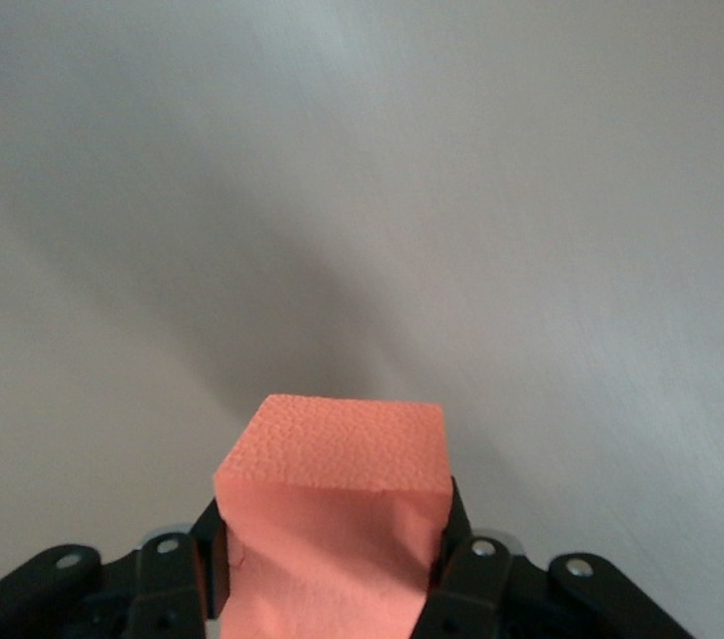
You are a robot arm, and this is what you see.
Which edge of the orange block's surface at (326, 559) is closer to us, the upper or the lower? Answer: The upper edge
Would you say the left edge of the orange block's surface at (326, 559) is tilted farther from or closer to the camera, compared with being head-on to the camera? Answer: Farther from the camera
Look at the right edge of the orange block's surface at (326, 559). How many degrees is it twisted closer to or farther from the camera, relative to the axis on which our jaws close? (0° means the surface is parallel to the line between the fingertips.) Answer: Closer to the camera by 4°
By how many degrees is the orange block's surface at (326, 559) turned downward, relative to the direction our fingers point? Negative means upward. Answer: 11
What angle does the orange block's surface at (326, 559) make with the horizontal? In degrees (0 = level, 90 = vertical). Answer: 7°
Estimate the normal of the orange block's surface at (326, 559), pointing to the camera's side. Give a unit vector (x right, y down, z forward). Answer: [-0.09, 0.26, -0.96]
